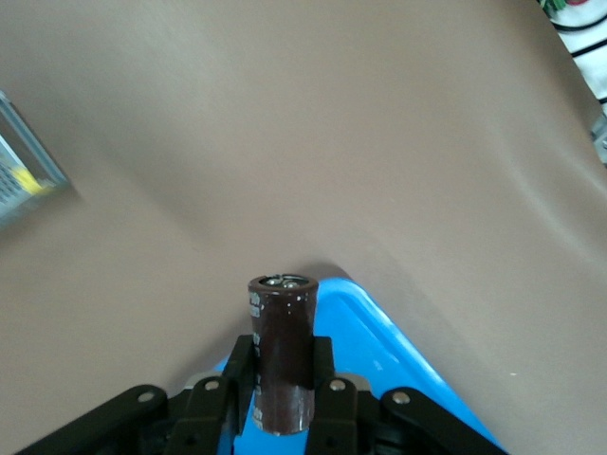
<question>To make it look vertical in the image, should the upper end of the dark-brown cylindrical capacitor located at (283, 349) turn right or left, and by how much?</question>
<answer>Turn it 1 deg right.</answer>
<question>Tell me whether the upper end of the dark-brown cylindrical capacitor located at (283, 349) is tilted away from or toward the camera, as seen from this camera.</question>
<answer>Toward the camera.</answer>
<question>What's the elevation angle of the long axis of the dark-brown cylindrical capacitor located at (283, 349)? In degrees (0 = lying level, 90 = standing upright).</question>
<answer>2 deg.</answer>
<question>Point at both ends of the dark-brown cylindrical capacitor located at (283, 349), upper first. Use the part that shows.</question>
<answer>(282, 274) and (284, 434)</answer>
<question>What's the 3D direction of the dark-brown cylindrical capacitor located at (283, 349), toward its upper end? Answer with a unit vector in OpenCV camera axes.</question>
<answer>x=0.00, y=-0.99, z=-0.16</answer>
